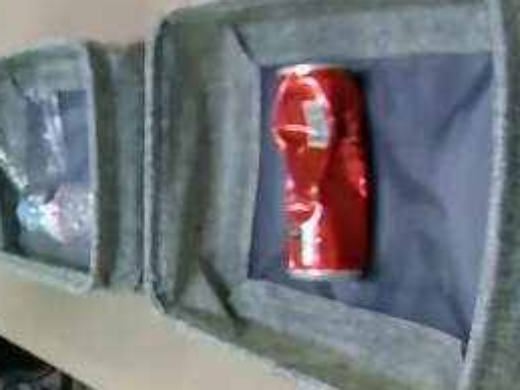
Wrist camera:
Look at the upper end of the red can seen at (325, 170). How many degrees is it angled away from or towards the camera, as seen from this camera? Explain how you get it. Ends: upper (309, 63); lower (334, 277)
Axis, lower to upper (right, down, forward): (-0.09, -0.99, 0.09)
Result: 7° away
